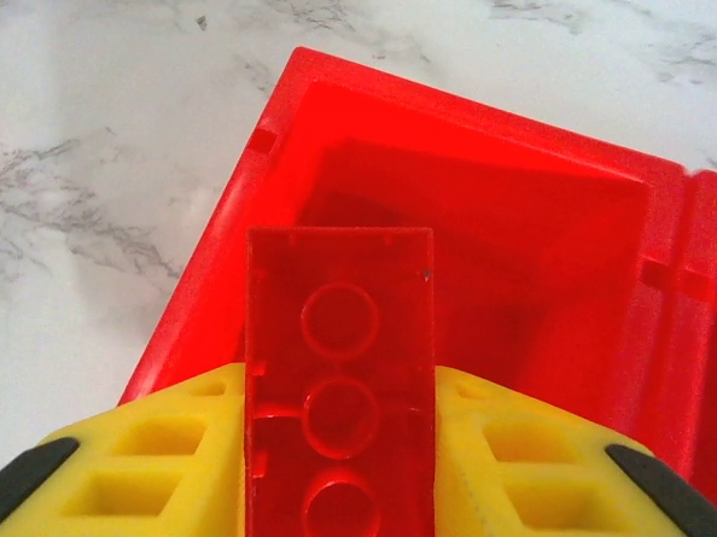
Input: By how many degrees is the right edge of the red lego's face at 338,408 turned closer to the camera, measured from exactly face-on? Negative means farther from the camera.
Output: -4
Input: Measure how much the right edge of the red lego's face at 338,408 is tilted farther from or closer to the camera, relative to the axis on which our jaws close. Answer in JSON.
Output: {"direction": "farther", "degrees": 4}
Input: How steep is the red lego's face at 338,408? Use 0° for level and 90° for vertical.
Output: 13 degrees
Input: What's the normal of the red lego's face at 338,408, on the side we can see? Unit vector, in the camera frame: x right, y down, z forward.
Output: (0.11, -0.05, -0.99)
